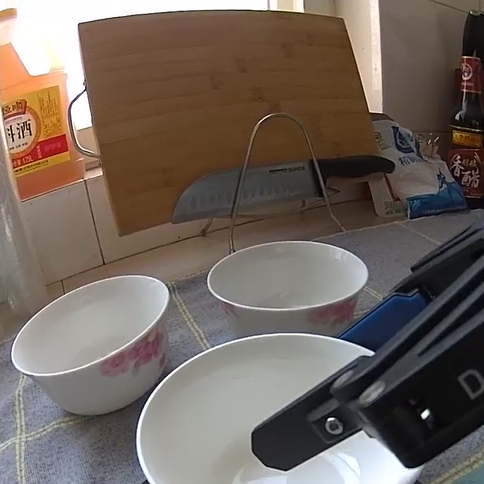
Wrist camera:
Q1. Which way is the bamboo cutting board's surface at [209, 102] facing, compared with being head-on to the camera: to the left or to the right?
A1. To the right

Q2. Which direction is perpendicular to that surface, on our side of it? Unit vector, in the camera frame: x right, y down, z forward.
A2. (0.43, -0.05, -0.90)

